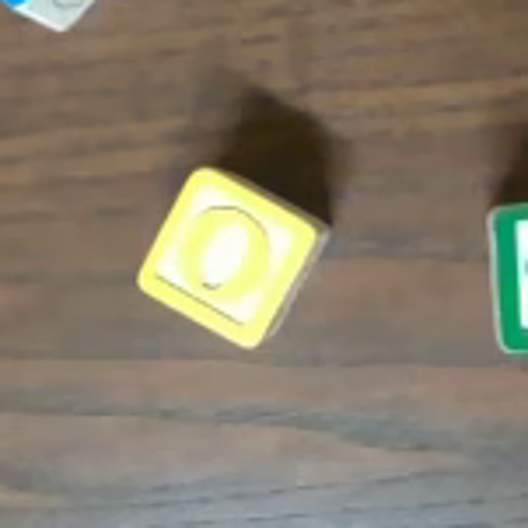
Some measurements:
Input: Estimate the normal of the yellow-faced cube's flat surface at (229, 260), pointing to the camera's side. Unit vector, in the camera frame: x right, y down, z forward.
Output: (-0.18, 0.05, -0.98)
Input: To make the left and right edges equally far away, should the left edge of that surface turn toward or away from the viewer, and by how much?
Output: Turn it 12° toward the viewer.
